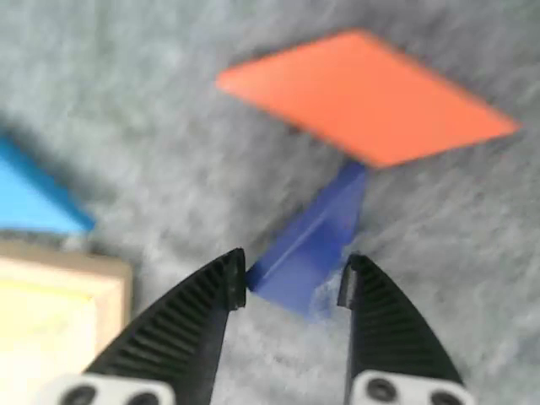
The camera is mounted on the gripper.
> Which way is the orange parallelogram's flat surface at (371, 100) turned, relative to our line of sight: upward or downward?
downward
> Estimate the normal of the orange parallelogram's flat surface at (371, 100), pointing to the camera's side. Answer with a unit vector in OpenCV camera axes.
[-0.05, 0.54, -0.84]
